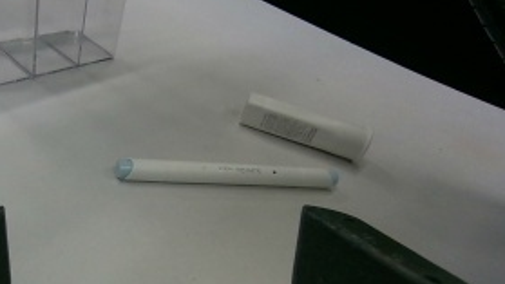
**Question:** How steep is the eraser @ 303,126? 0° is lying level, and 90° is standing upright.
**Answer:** 2 deg

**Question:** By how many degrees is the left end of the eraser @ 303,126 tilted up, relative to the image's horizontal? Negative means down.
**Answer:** 19

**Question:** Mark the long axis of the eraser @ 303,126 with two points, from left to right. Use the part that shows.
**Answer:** 244,106 and 367,149

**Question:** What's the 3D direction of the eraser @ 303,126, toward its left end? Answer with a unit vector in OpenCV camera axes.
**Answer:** x=-0.93, y=-0.37, z=-0.06

